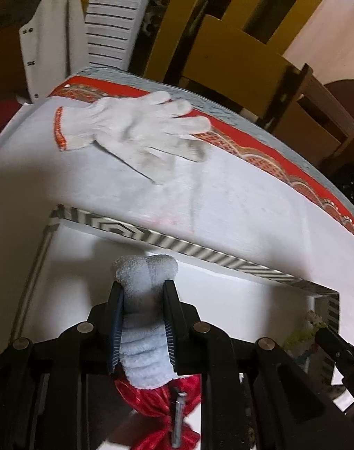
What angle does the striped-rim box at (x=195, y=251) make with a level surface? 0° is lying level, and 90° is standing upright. 0 degrees
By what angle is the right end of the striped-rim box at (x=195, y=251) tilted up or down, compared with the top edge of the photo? 17 degrees down
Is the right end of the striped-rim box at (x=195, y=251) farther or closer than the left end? Farther
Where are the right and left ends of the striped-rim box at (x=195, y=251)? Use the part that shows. (x=335, y=294) and (x=53, y=207)
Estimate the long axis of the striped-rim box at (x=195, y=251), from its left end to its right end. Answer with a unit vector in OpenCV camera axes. [0.91, 0.30, 0.28]
